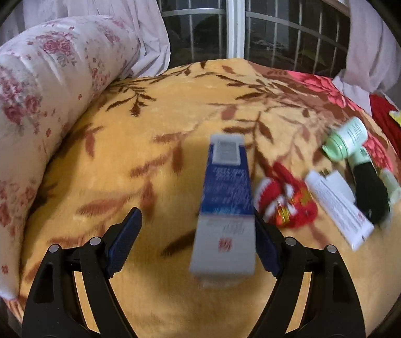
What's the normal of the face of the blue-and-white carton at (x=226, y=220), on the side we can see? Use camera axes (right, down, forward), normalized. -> x=0.02, y=-0.70, z=-0.72
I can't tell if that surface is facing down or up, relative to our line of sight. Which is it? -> up
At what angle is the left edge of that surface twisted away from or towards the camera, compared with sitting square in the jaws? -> away from the camera by 1 degree
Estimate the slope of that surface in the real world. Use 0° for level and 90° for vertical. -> 5 degrees
